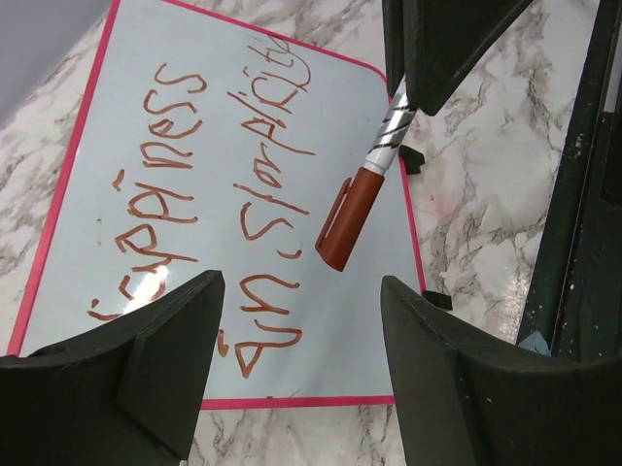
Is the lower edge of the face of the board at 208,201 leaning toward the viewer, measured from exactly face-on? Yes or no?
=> Yes
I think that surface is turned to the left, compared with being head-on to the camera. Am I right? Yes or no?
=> No
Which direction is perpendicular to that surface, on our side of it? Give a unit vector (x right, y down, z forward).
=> [0.37, -0.42, -0.83]
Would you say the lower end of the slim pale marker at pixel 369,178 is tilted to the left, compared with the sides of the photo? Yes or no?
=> Yes
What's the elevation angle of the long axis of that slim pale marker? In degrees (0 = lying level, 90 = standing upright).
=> 29 degrees
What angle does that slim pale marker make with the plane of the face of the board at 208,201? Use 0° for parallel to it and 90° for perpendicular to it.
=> 44 degrees
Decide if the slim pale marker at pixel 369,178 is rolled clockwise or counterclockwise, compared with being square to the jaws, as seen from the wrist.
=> CW
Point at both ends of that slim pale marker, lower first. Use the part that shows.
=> 326,264 and 416,83
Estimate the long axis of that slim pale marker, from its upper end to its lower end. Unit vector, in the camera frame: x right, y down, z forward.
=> [-0.42, 0.88, 0.19]
